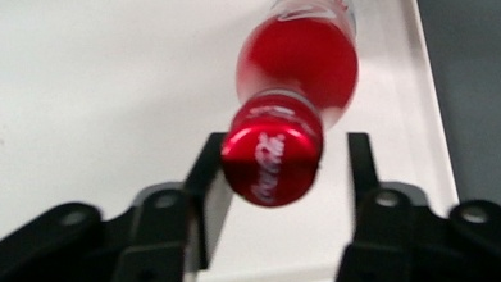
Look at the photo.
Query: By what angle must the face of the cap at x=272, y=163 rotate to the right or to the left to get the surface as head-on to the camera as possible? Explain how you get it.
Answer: Normal (right, down, forward): [-0.13, 0.43, -0.89]
Result: Turn it 6 degrees to the right
